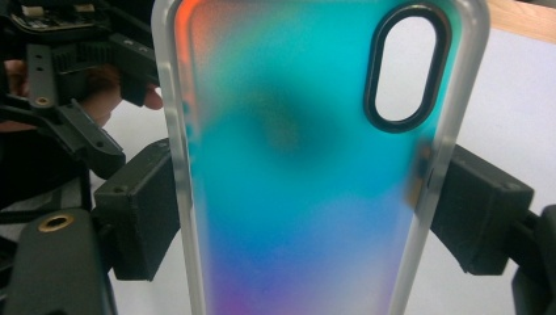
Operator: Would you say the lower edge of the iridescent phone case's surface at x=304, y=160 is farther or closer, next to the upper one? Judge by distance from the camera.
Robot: farther
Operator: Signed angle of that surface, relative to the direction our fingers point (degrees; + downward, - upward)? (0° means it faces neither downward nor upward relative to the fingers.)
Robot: 5
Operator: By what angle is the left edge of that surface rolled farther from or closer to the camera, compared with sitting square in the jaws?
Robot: 1° farther from the camera
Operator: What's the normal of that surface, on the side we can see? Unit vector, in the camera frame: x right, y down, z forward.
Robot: (-0.01, 0.39, -0.92)
